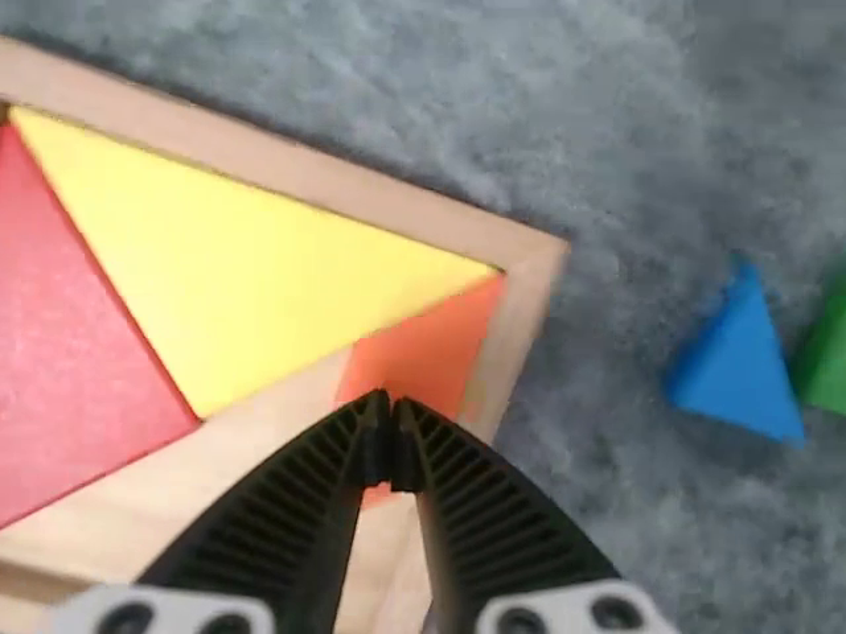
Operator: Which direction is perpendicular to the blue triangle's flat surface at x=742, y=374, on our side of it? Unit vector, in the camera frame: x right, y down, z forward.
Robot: (0.04, 0.27, -0.96)
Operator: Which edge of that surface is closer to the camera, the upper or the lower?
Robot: the upper edge
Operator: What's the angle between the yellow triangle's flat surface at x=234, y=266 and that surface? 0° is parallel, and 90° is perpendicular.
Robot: 3 degrees
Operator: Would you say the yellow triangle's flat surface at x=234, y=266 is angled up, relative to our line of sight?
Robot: no
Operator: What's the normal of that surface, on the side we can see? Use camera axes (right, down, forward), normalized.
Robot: (0.05, 0.22, -0.97)
